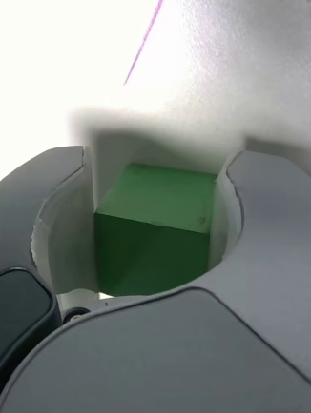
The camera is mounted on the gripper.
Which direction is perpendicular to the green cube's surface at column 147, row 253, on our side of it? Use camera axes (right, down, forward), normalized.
x=-0.13, y=0.42, z=-0.90
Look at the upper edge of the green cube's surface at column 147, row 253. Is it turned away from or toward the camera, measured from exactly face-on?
Toward.
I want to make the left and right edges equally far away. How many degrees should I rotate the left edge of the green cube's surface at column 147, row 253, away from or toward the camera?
Turn it toward the camera by 10°.
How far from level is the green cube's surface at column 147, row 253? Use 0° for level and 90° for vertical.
11°.
